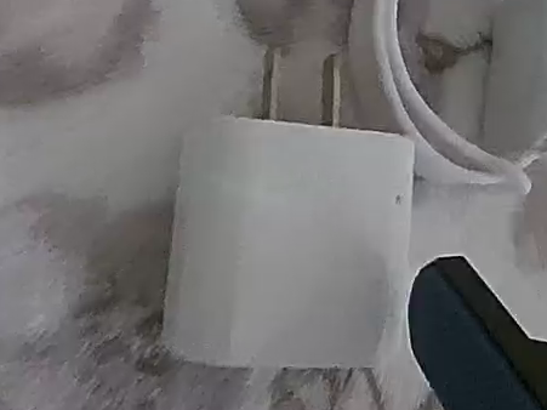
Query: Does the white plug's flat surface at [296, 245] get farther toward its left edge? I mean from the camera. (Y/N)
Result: N
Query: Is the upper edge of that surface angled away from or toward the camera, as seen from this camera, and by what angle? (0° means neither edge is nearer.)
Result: toward by 3 deg
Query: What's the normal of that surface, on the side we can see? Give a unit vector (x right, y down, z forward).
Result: (0.29, 0.00, -0.96)
